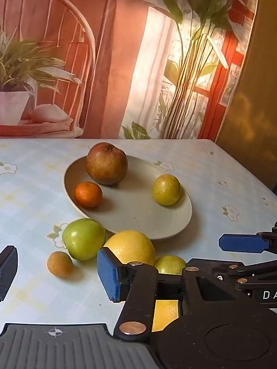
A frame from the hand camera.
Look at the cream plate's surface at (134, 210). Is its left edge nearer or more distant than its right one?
nearer
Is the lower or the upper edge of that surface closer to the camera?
the lower edge
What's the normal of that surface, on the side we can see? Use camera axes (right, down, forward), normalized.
x=0.29, y=-0.78, z=-0.55
